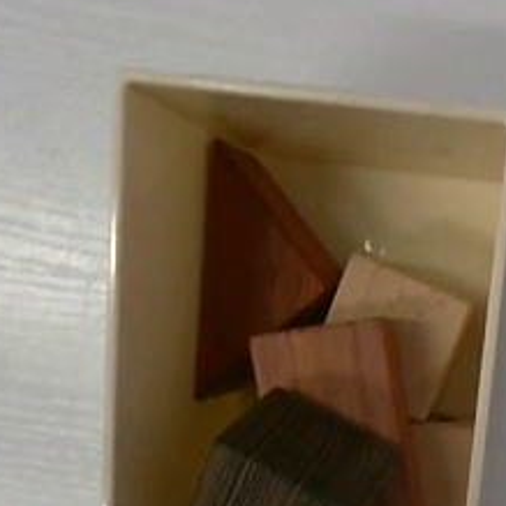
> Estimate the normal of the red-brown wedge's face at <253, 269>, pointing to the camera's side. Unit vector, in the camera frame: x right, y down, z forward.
x=-0.32, y=-0.06, z=-0.94
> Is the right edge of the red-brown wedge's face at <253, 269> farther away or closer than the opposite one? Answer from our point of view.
Closer
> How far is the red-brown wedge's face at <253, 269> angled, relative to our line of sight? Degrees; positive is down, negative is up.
-3
